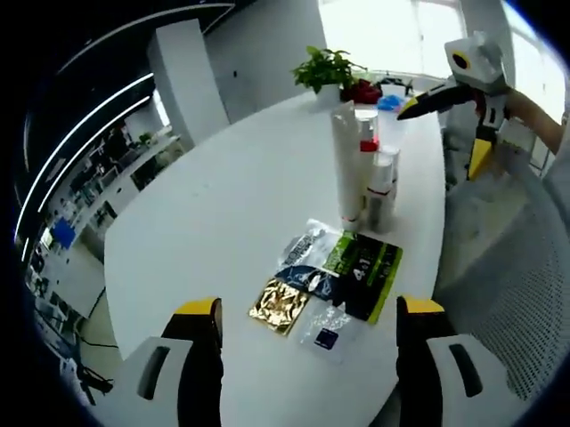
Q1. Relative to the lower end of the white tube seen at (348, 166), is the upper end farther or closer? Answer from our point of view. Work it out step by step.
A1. Ends: upper (342, 102); lower (350, 230)
Axis, lower to upper (right, down, forward): [-0.24, -0.74, -0.63]
Result: closer

